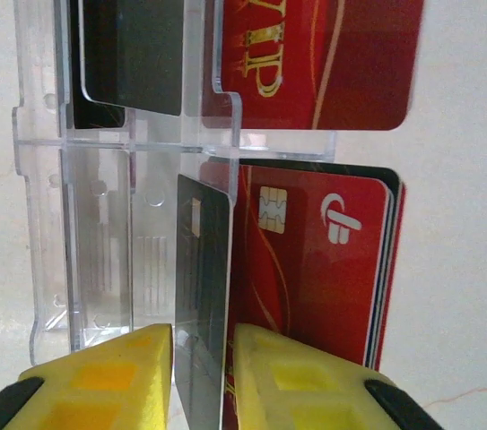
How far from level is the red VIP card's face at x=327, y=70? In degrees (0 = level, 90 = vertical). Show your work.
Normal (right, down, forward): [-0.62, 0.14, -0.77]
Up: [0.21, 0.21, -0.95]
Result: 51°.
